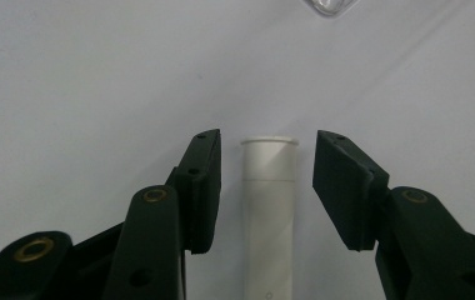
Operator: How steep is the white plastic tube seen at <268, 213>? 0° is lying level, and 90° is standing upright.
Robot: 3°.
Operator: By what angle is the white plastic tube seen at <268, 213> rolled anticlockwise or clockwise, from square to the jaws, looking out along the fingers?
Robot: 1° anticlockwise.
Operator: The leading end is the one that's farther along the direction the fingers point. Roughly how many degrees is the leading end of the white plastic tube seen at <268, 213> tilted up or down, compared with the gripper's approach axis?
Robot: 65° up.
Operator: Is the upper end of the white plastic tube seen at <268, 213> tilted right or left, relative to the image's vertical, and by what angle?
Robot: 1° left.
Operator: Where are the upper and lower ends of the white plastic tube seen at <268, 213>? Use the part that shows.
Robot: <266, 136> and <270, 299>
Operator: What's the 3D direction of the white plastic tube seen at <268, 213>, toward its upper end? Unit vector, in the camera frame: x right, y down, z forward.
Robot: [-0.01, -0.99, 0.12]
